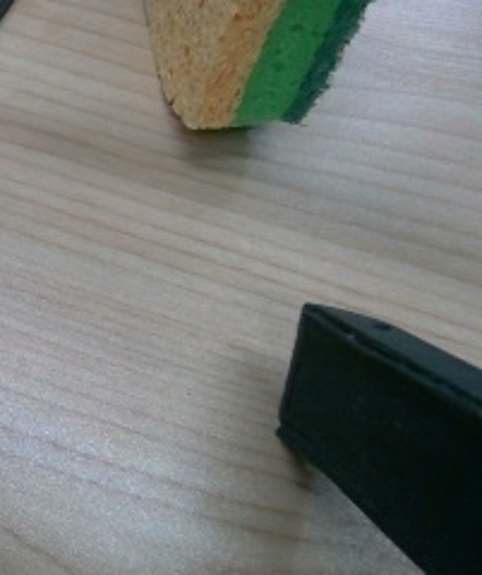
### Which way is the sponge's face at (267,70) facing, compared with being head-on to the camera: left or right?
Right

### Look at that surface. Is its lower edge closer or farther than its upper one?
Farther

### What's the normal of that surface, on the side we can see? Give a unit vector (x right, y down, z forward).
(0.25, 0.77, -0.59)

